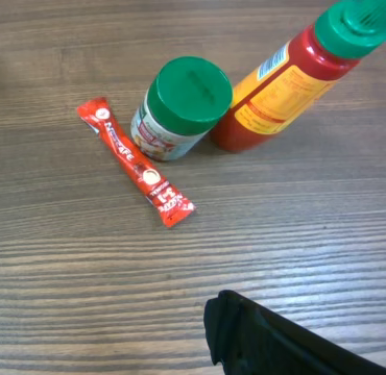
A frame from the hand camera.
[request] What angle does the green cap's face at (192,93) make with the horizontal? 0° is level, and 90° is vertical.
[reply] 4 degrees
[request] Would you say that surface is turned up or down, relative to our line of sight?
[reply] up
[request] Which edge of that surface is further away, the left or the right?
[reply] the right edge
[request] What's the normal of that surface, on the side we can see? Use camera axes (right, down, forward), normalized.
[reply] x=0.36, y=-0.27, z=-0.89
